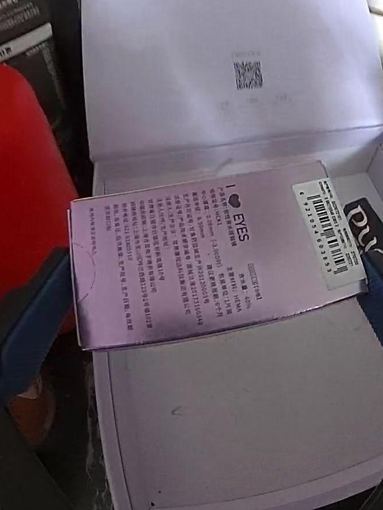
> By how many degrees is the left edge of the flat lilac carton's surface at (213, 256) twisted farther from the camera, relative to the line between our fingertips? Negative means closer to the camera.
0
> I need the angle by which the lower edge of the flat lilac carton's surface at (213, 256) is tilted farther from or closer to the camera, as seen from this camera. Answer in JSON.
{"direction": "closer", "degrees": 15}
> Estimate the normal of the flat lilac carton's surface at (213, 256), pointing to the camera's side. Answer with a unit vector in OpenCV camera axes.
x=-0.04, y=-0.26, z=-0.97
